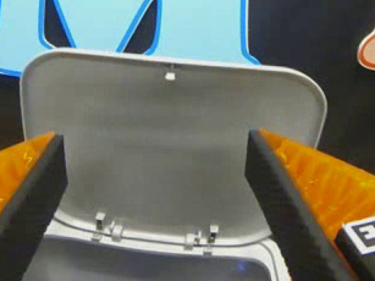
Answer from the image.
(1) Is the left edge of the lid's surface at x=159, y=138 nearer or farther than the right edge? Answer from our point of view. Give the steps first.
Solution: Normal (right, down, forward): [-0.07, 0.64, -0.76]
Result: Farther
